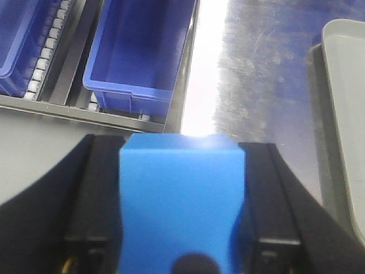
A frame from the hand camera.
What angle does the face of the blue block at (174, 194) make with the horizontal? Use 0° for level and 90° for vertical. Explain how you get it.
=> Normal (right, down, forward): [0.10, 0.10, -0.99]
Up: [0.13, -0.44, -0.89]
Result: 32°
